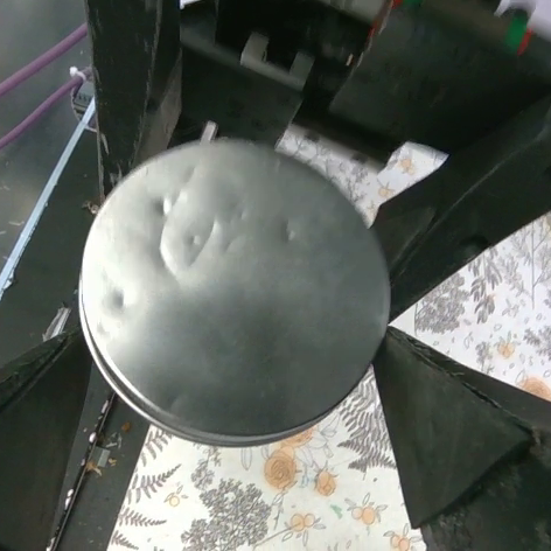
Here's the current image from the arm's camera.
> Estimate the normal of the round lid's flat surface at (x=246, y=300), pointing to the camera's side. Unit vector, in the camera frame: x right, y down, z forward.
x=0.26, y=-0.34, z=-0.90
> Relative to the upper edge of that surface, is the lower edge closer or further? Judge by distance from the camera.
closer
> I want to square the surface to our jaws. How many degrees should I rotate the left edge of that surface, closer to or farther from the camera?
turn it 11 degrees farther from the camera
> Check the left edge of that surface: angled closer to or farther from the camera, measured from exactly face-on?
closer
